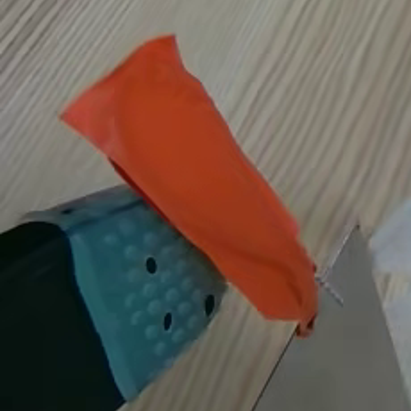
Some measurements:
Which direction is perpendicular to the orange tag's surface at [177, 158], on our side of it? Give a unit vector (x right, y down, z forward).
(0.31, 0.20, -0.93)
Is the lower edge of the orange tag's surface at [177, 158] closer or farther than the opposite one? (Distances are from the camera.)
farther
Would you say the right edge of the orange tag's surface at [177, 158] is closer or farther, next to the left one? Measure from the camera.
farther
